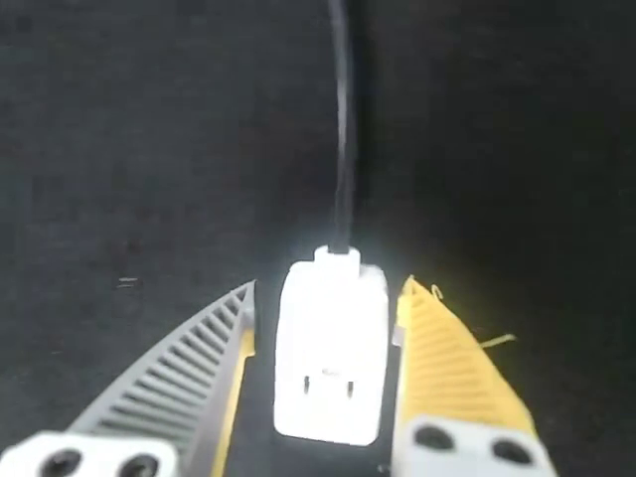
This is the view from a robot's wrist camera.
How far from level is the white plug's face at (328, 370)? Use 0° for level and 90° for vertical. 16°.
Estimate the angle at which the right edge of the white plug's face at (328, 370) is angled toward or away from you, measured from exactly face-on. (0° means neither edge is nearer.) 2° away.
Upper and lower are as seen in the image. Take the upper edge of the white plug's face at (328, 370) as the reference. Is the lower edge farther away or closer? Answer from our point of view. Farther away.
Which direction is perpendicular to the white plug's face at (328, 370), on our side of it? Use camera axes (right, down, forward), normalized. (0.01, 0.12, -0.99)
